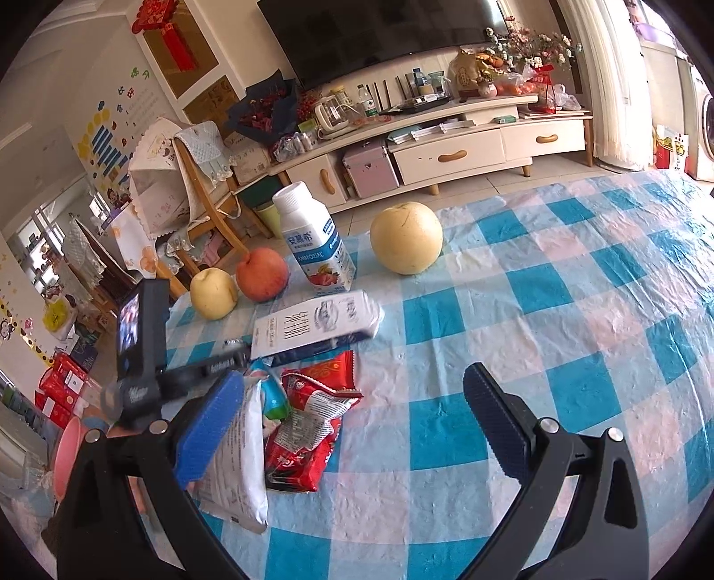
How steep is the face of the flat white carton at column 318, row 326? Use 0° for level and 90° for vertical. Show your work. Normal (right, down, forward): (-0.24, -0.62, -0.75)
Up: (-0.37, -0.69, -0.62)
Result: 11 degrees
